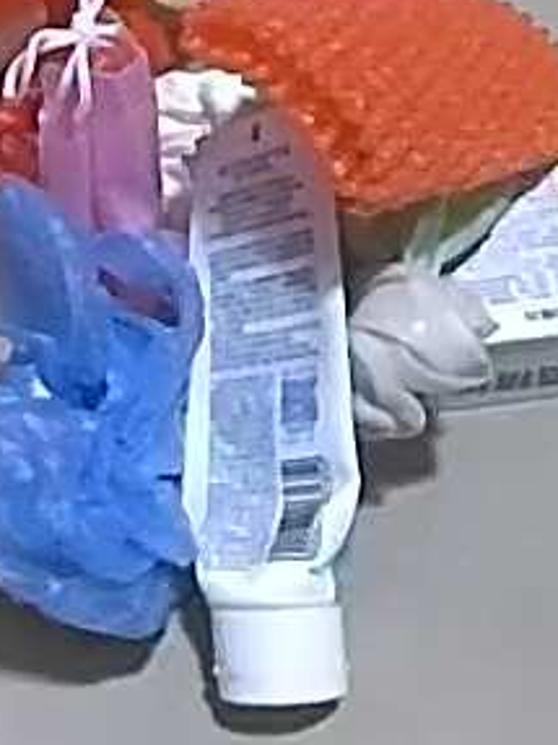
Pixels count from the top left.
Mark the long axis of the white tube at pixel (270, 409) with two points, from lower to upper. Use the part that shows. (272, 707) and (273, 107)
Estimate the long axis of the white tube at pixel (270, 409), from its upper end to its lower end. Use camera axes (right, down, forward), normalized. [-0.01, 0.97, -0.23]
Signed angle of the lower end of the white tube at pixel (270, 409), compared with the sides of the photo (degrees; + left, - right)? 0
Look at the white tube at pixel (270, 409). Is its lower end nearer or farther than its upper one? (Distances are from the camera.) Nearer.
